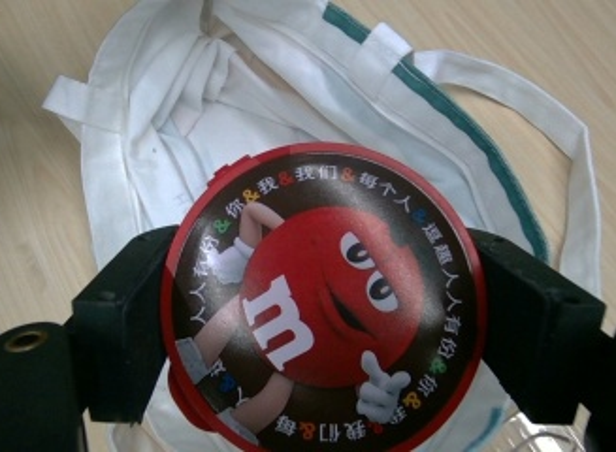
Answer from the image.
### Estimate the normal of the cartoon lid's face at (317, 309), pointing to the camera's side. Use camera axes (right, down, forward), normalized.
[0.07, -0.07, -1.00]

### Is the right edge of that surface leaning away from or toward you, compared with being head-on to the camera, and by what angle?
5° away

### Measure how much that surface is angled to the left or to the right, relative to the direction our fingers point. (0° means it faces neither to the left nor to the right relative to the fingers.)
0°

